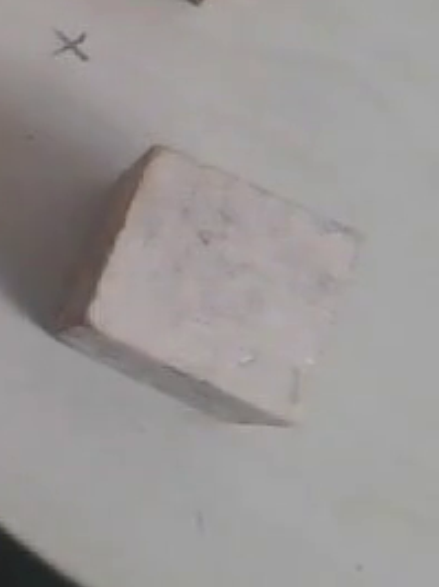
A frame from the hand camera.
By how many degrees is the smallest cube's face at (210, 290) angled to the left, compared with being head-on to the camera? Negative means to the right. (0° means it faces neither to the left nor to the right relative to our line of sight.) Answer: -14
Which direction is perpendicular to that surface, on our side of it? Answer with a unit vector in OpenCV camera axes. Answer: x=0.24, y=-0.09, z=-0.97
